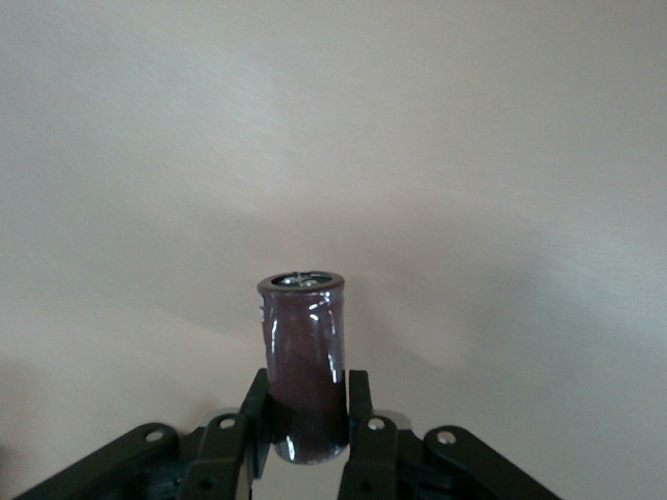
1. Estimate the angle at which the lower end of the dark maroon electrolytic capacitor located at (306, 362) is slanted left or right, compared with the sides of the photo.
right by 5°
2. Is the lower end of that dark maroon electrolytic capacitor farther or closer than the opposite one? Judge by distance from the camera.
farther
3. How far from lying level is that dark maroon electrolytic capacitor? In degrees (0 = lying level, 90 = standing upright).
4°
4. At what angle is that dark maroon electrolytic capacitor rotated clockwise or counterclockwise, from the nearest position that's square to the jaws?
counterclockwise by 3°
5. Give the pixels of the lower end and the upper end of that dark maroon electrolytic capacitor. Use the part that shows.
(314, 463) and (298, 271)
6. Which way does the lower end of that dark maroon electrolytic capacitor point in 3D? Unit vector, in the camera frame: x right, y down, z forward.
(0.07, 0.99, 0.08)
